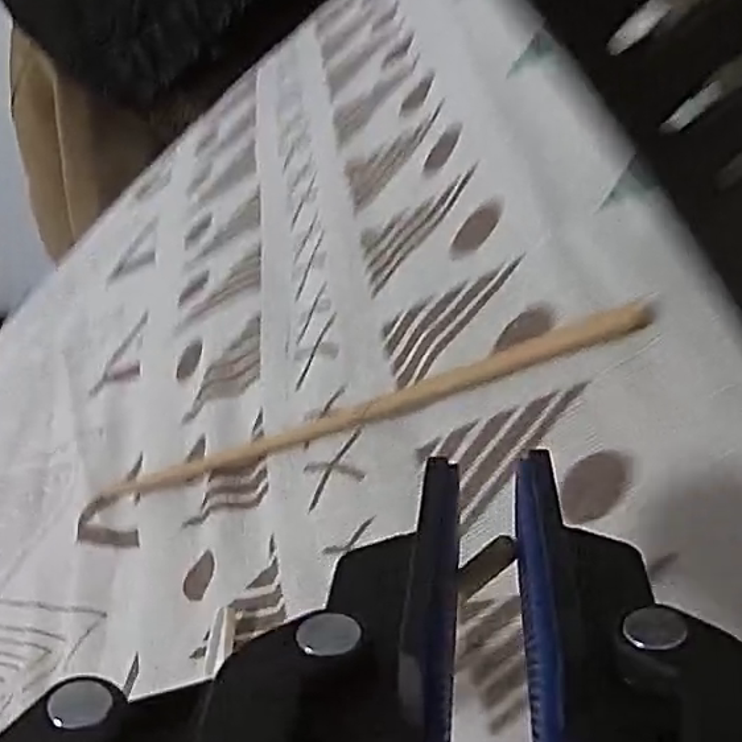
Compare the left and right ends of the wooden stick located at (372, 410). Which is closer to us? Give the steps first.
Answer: Ends: left (90, 502); right (653, 308)
Axis, right to left (right, down, forward): x=-0.76, y=0.29, z=0.59
Result: the right end
